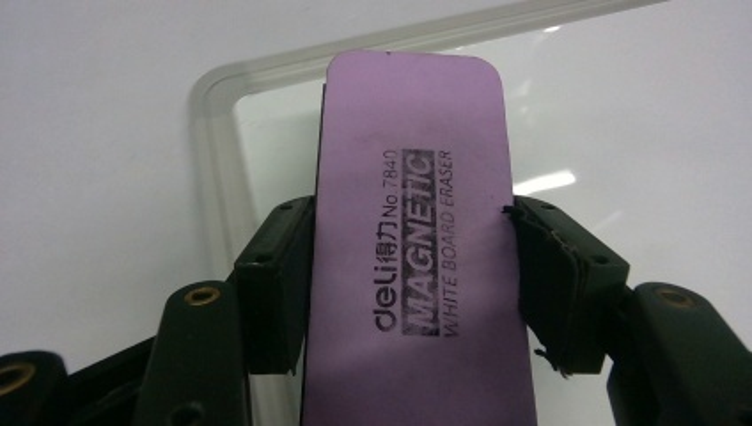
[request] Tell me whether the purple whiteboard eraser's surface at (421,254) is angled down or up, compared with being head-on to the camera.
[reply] up
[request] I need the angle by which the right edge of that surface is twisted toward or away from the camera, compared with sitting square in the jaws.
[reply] away by 3 deg
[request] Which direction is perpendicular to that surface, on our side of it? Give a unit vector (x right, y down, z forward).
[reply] x=0.06, y=-0.34, z=-0.94
